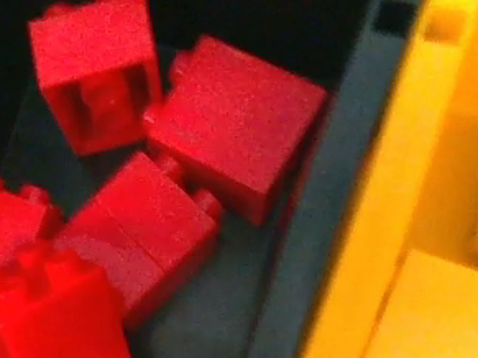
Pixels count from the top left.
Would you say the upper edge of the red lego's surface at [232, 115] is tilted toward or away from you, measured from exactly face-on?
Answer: Away.
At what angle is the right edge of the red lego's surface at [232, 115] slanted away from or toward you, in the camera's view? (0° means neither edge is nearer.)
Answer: 1° toward.
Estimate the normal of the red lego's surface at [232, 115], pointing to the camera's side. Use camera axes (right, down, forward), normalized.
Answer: x=0.00, y=-0.33, z=-0.95
